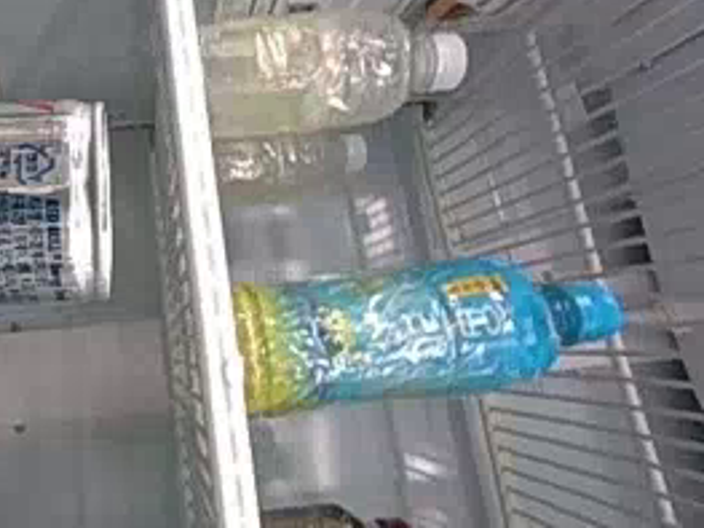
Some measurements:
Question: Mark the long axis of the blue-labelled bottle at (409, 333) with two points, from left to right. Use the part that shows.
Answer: (239, 350) and (622, 311)

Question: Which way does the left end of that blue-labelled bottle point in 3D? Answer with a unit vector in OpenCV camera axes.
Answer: (-0.92, 0.10, -0.38)

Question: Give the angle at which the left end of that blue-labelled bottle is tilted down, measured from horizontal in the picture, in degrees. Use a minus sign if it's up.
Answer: 6

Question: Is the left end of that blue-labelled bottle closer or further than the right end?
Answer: closer

